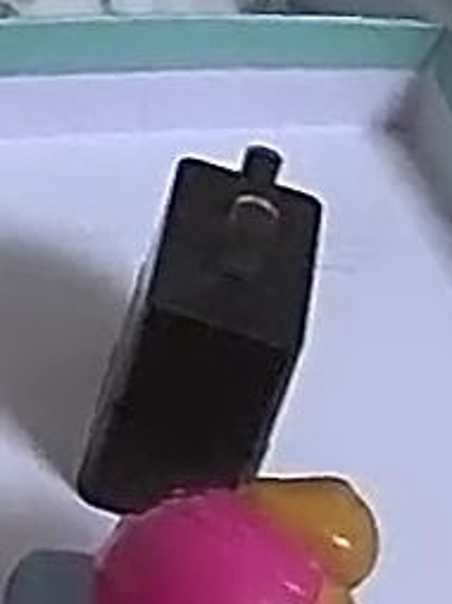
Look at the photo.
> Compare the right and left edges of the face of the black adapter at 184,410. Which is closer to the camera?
the right edge
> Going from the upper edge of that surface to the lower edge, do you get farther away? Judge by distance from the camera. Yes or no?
yes
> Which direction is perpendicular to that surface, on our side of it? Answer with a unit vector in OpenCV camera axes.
(-0.15, 0.63, -0.76)
